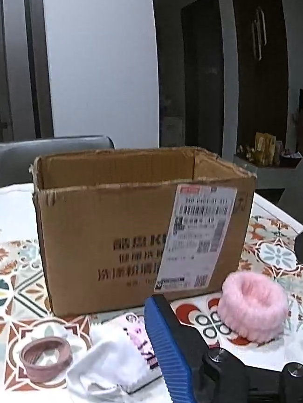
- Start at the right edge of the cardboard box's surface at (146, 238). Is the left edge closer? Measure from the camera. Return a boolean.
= true
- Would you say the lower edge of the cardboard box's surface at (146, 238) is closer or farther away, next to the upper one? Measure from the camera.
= farther away
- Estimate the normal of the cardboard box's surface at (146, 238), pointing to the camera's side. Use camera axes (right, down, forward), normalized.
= x=0.34, y=0.38, z=-0.86
